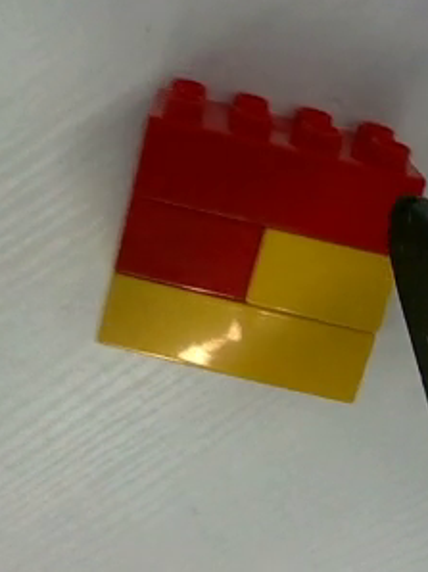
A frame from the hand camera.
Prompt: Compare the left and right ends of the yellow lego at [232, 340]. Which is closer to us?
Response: left

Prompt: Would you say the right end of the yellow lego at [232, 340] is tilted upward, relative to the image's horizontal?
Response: nope

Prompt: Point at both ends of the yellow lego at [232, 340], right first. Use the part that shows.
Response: [366, 377] and [105, 305]

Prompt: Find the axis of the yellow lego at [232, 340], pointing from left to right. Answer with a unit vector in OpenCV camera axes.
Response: x=0.96, y=0.26, z=0.14

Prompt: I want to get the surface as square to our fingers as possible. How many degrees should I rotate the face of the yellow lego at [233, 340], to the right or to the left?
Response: turn it 3° right

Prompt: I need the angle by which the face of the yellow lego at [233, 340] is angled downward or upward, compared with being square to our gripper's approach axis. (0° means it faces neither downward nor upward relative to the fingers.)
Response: 35° up

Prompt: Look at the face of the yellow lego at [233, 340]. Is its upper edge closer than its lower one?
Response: yep

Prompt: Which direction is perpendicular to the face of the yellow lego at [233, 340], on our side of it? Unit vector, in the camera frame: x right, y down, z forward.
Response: x=0.01, y=0.46, z=-0.89

